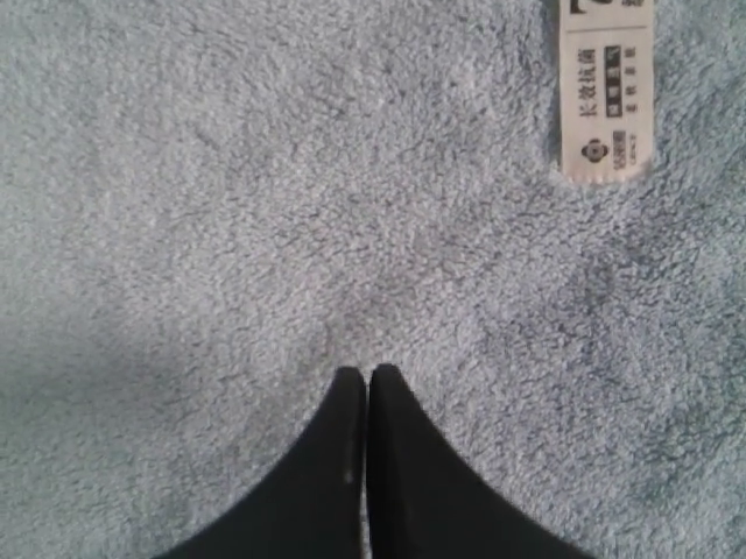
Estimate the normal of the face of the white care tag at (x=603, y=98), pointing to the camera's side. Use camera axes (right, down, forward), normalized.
(-0.14, 0.06, -0.99)
